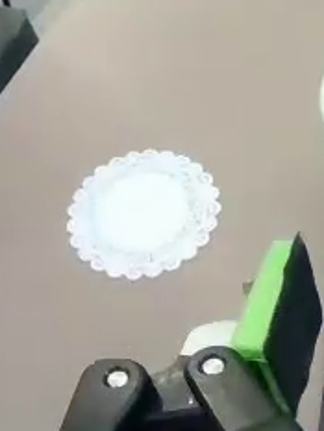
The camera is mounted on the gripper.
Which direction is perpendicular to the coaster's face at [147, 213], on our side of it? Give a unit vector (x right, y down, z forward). x=-0.23, y=-0.63, z=-0.74
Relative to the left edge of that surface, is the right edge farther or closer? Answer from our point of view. Closer
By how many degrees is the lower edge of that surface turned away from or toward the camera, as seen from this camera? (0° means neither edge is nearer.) 40° toward
